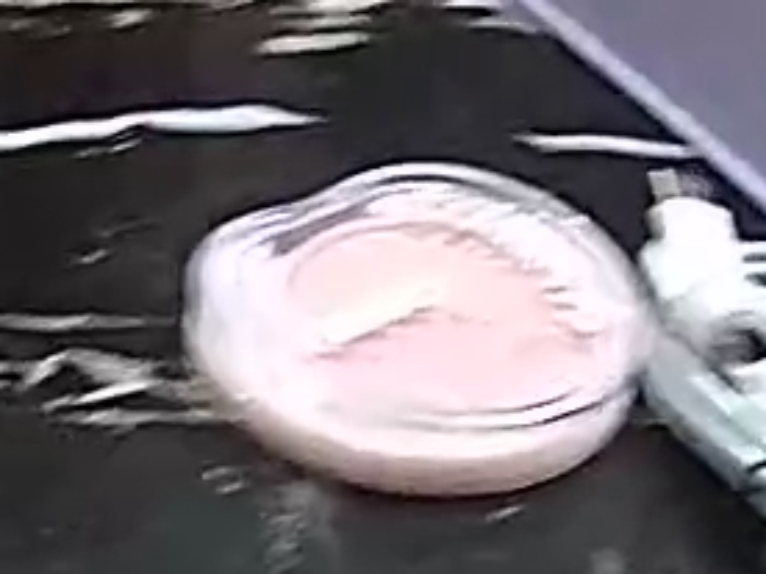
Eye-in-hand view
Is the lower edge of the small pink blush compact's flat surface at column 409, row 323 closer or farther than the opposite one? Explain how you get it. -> Normal (right, down, forward): x=0.14, y=-0.76, z=-0.64
Result: Closer
